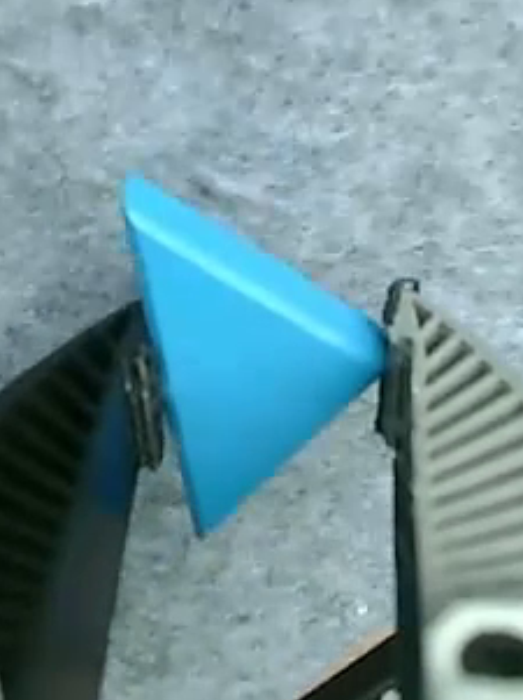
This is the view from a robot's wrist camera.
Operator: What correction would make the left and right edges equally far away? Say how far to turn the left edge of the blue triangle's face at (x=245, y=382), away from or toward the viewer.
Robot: turn it toward the viewer by 5°
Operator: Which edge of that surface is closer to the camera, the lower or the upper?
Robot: upper
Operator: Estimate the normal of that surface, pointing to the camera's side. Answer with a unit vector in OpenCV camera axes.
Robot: x=-0.06, y=0.60, z=-0.80
